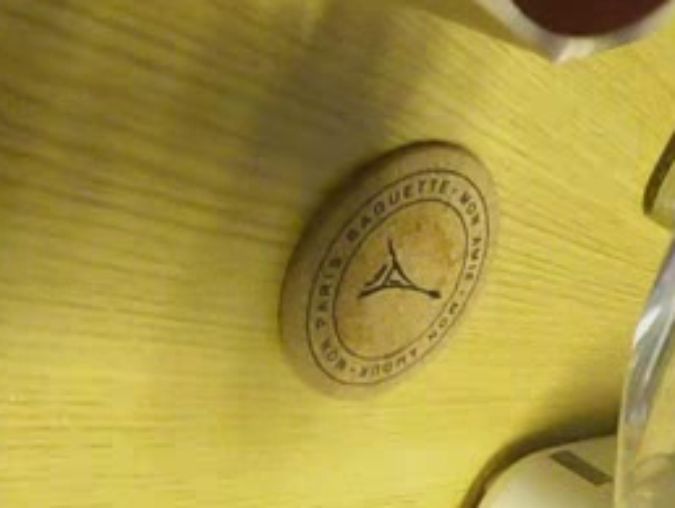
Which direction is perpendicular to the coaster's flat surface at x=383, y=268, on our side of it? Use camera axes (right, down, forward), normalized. [0.67, 0.35, -0.65]
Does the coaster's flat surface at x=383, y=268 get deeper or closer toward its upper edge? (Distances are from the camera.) Closer
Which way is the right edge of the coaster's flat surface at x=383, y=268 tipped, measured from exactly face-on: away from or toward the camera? Away
